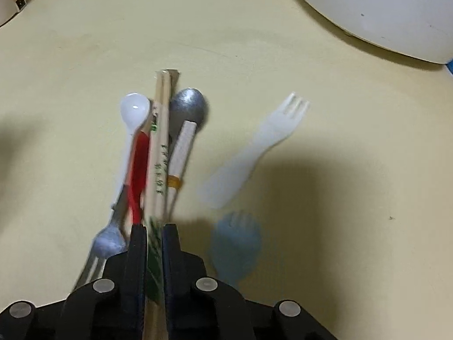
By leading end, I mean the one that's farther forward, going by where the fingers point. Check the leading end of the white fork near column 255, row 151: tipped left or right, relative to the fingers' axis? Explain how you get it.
Ends: upper column 304, row 97; lower column 203, row 202
Axis, lower to upper (right, down, forward): (0.66, -0.64, 0.39)
Fingers: (-0.27, -0.28, 0.92)
Result: Right
